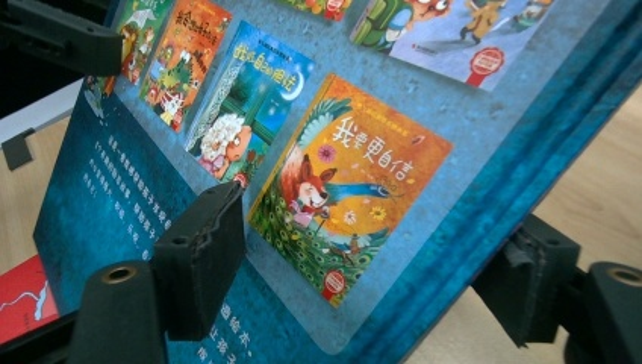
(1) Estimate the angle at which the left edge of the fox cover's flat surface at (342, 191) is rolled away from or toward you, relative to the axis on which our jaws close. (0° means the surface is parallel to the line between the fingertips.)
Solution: Away from me by 32 degrees.
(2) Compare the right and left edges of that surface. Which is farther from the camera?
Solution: The left edge.
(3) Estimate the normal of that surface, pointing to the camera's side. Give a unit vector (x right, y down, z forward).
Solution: [-0.52, -0.05, -0.85]
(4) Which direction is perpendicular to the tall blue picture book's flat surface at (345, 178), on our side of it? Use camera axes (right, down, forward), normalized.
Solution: [-0.52, -0.04, -0.85]
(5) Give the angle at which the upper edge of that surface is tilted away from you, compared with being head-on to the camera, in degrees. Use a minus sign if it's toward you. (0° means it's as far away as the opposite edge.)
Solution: 3
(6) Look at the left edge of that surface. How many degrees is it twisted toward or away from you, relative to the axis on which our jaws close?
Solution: Away from me by 32 degrees.
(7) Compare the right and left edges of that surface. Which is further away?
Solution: The left edge.
